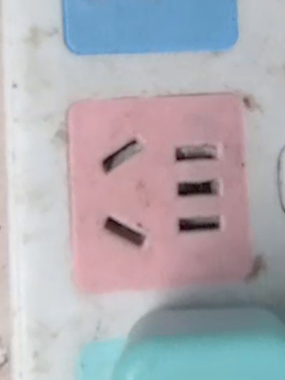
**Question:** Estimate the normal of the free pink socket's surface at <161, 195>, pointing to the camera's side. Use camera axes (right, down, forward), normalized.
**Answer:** x=0.05, y=0.02, z=-1.00

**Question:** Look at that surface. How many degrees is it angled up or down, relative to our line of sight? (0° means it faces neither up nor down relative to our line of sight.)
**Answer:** Down by 1 degree.

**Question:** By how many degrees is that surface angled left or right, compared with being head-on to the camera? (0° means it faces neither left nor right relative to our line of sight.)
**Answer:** Right by 4 degrees.

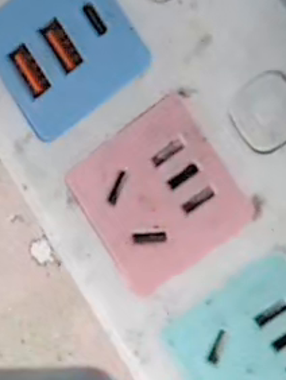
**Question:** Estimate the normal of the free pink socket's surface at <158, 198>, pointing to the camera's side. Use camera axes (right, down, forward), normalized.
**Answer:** x=-0.17, y=0.00, z=-0.99

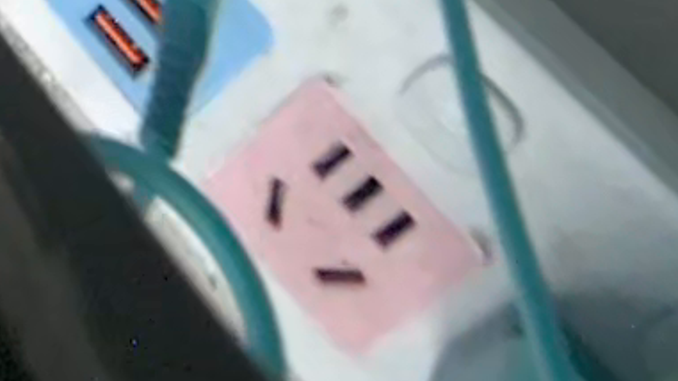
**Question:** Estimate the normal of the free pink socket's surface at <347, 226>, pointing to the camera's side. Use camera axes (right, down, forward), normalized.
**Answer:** x=-0.22, y=0.40, z=-0.89

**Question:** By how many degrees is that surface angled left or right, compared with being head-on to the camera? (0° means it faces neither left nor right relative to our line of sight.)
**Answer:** Left by 14 degrees.

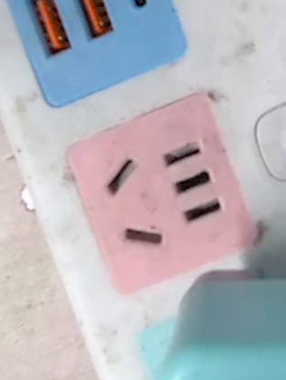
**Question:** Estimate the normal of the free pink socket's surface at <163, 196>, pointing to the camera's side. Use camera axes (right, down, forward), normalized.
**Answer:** x=-0.19, y=0.16, z=-0.97

